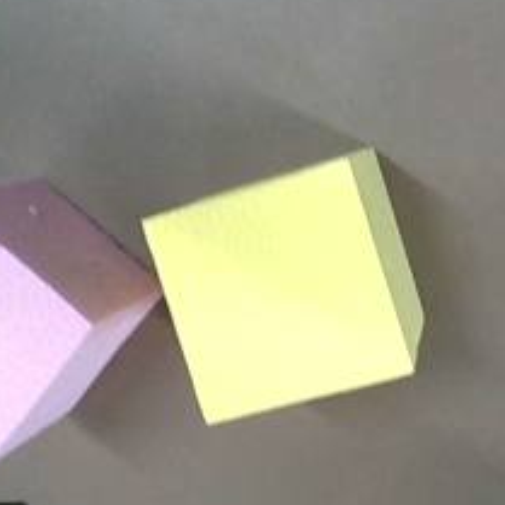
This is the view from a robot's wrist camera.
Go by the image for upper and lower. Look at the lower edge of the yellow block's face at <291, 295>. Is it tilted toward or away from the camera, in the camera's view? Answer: Away from the camera.
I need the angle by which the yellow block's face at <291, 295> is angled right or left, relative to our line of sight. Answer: 12 deg left.
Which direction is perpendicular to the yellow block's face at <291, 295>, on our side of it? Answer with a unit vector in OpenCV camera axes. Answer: [-0.24, 0.18, -0.95]
